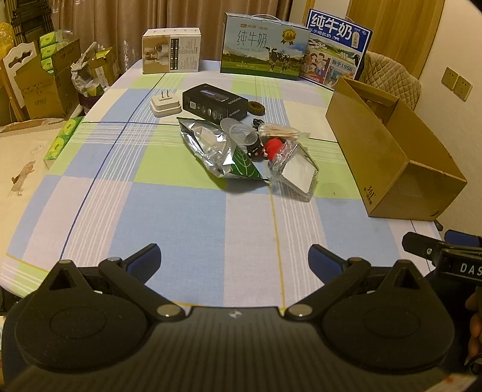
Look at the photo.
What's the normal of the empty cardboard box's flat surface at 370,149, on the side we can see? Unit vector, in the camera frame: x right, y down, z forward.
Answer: [-1.00, -0.07, -0.05]
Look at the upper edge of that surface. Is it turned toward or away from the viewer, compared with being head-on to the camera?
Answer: away from the viewer
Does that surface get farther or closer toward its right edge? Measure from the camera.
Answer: closer
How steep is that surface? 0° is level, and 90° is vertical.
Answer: 87 degrees
